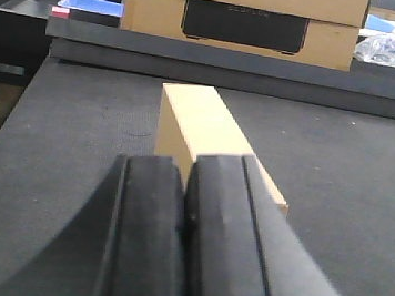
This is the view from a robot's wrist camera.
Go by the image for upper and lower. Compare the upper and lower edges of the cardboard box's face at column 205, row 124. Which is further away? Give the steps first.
Normal (right, down, forward): x=0.17, y=-0.90, z=-0.41
Result: The upper edge
